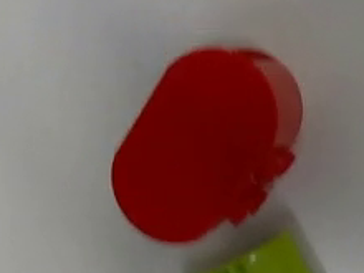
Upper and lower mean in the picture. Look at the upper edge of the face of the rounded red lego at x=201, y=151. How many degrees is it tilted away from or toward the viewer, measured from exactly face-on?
Toward the viewer by 7°.

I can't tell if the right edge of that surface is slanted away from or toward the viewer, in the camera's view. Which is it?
Toward the viewer.

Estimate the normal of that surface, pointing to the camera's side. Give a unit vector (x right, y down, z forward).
x=-0.39, y=0.10, z=-0.92

